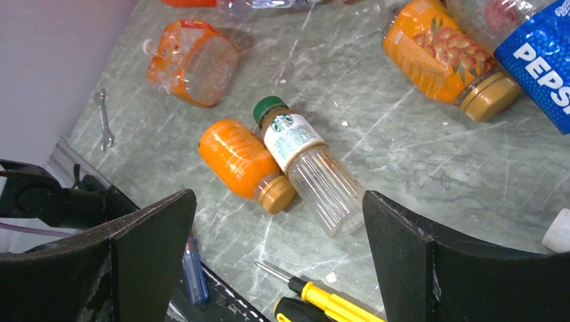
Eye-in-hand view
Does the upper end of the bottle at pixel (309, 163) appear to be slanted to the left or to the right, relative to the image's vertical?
to the left

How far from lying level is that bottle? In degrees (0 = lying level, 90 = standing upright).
3 degrees

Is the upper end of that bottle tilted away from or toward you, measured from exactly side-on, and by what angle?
28 degrees away from me

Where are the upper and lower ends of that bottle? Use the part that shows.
(263, 99) and (356, 229)

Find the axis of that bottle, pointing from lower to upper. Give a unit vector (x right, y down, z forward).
x=-0.49, y=-0.73, z=0.48

